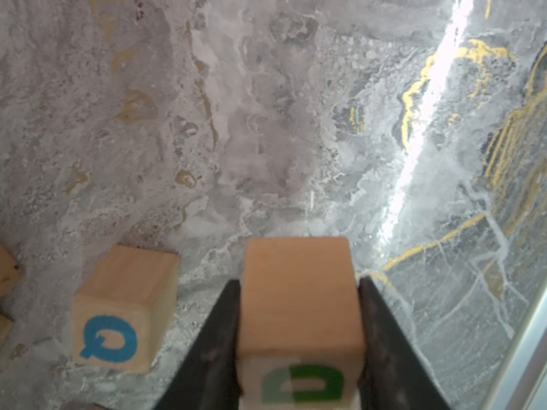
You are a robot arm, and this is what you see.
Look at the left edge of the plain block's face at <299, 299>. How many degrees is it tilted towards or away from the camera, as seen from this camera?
0°
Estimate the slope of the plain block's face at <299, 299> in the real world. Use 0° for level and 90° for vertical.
82°
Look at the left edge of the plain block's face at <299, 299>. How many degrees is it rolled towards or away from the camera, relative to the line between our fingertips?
0°
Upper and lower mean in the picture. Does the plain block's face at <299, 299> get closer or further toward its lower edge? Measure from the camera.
closer
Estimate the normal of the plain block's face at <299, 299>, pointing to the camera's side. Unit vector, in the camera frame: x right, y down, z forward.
[-0.04, -0.80, -0.60]
